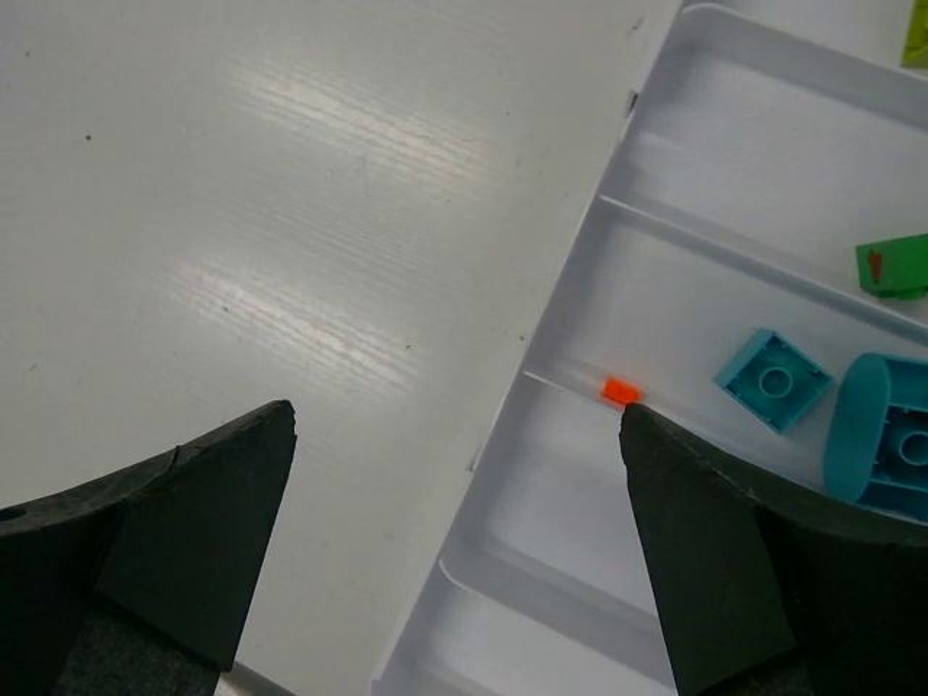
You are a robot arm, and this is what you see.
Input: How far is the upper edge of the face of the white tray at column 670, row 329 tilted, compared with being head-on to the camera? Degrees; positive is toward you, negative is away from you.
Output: 5
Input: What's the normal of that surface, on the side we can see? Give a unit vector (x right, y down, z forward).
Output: x=-0.22, y=0.11, z=-0.97
